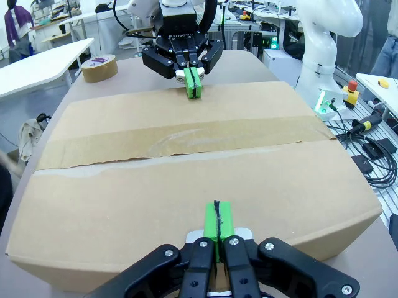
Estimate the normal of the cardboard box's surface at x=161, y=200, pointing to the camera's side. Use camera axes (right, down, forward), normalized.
x=-0.02, y=-0.77, z=-0.63

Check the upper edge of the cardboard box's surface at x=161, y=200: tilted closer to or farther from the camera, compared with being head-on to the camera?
Farther from the camera

